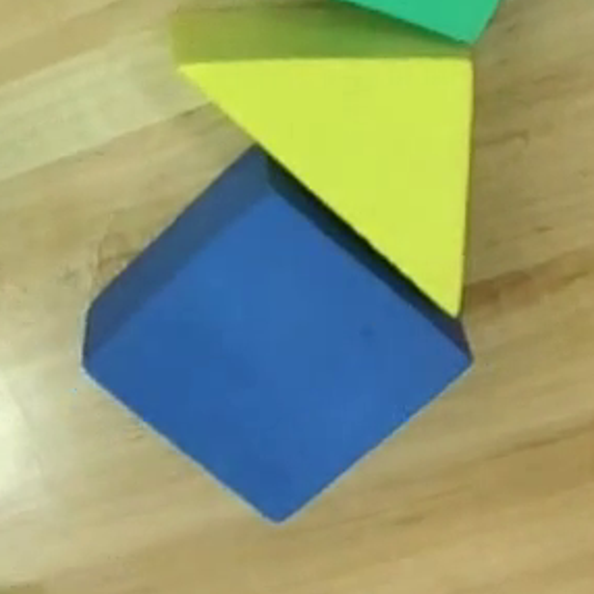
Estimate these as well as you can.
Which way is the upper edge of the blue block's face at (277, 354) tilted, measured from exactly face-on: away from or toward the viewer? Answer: toward the viewer
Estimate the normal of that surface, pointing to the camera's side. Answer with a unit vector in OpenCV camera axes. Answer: (0.05, 0.48, -0.87)
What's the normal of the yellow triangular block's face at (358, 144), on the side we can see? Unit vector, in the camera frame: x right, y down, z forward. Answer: (0.05, 0.48, -0.88)
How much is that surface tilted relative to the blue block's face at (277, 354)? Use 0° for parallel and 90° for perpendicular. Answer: 0 degrees
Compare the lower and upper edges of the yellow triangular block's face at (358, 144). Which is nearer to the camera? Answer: the upper edge
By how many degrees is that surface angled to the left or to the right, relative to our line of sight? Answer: to the right by 6 degrees
